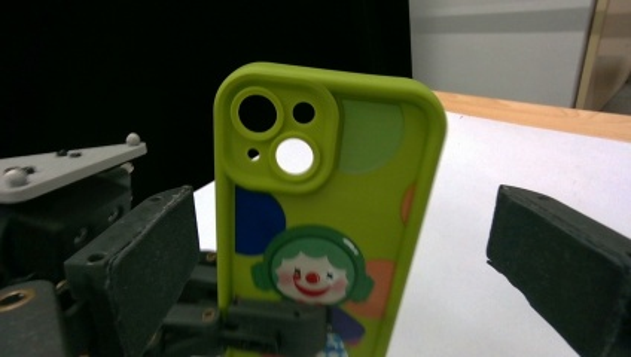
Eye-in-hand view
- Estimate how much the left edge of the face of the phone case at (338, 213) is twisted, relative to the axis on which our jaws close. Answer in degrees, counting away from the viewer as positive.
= 5
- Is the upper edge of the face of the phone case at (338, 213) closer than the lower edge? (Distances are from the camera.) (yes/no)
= yes
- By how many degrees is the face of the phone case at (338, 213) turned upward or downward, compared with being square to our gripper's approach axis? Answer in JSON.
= {"direction": "down", "degrees": 5}
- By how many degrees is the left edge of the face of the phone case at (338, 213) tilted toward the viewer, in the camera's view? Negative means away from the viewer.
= -1
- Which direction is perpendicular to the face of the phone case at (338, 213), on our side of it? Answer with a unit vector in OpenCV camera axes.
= [-0.08, 0.38, -0.92]
